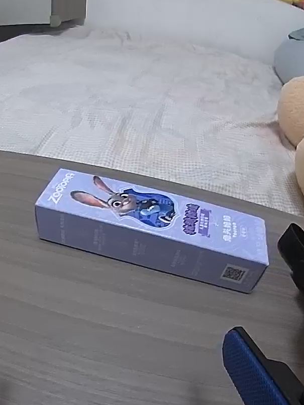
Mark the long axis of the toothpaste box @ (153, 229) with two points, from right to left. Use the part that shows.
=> (268, 263) and (37, 198)
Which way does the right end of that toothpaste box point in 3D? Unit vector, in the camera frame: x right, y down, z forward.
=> (0.96, 0.26, -0.06)
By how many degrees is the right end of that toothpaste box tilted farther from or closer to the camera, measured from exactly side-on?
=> 2° closer
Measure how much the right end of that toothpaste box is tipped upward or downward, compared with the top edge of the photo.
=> 16° down
